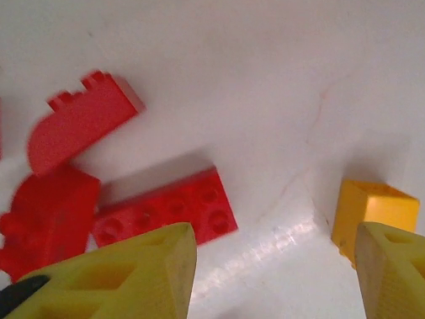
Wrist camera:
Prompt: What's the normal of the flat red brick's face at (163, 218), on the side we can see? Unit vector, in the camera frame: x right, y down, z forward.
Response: (0.09, 0.21, -0.97)

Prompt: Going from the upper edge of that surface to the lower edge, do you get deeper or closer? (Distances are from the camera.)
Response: deeper

